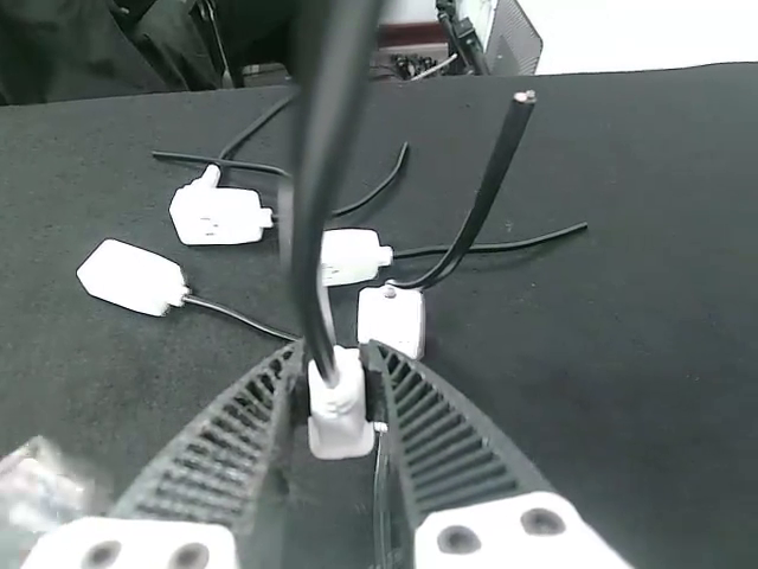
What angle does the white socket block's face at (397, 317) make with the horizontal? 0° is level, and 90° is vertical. 22°
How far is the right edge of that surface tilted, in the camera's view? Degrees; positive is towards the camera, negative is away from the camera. 1
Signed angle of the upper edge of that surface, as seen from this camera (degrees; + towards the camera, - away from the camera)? -7
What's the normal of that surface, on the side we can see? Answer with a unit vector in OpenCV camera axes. x=-0.04, y=-0.19, z=-0.98
